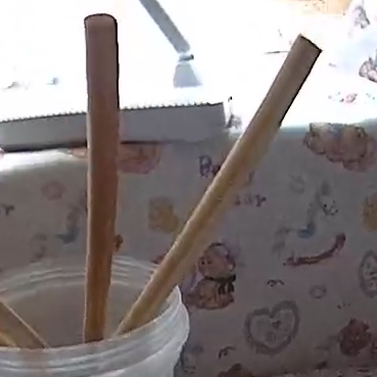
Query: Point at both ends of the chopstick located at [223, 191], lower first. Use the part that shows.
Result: [123, 336] and [310, 40]
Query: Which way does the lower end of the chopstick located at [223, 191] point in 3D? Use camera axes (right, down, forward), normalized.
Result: x=-0.50, y=0.76, z=0.42
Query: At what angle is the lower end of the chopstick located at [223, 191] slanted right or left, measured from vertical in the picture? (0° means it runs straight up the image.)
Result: Left by 32 degrees.
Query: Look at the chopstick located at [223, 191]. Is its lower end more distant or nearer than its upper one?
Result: More distant.
